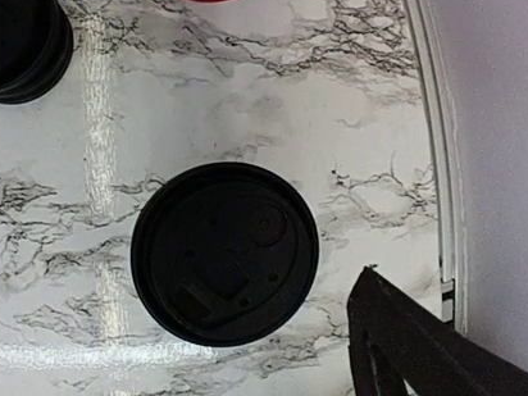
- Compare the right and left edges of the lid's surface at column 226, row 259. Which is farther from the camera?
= the right edge
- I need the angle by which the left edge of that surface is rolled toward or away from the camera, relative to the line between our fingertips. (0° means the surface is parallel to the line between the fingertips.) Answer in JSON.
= {"direction": "toward", "degrees": 2}
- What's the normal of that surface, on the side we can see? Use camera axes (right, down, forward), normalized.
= (0.28, 0.06, -0.96)
